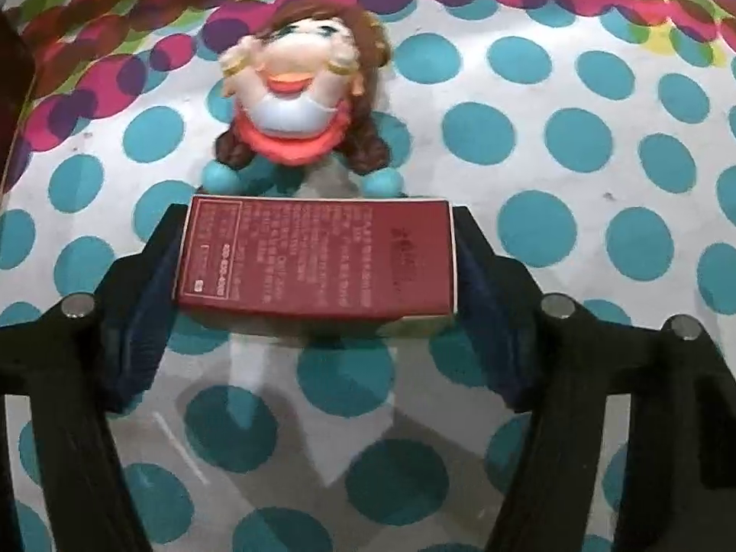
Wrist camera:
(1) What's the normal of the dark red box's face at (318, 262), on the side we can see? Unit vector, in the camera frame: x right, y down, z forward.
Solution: [-0.01, -0.28, -0.96]
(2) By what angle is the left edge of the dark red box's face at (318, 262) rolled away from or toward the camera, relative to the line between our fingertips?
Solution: away from the camera by 7 deg
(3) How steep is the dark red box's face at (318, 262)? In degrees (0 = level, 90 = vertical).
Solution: 1 deg
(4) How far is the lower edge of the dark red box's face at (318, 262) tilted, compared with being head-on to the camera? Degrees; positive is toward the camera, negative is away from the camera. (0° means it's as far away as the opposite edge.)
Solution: 18
